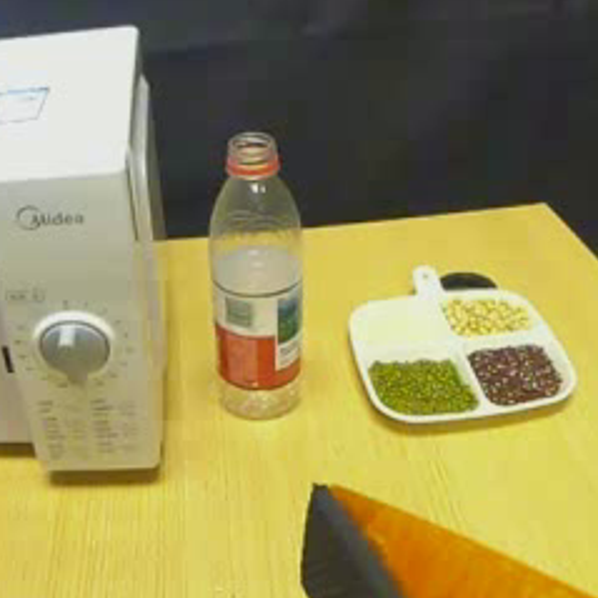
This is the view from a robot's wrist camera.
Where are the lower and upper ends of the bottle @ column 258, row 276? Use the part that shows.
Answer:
column 258, row 419 and column 252, row 133
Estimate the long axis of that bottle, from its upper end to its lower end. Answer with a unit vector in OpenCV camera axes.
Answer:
[0.00, 0.91, 0.42]
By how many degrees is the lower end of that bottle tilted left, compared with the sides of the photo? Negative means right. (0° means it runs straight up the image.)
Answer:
-1
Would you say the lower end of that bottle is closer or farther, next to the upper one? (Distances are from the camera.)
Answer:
Farther.
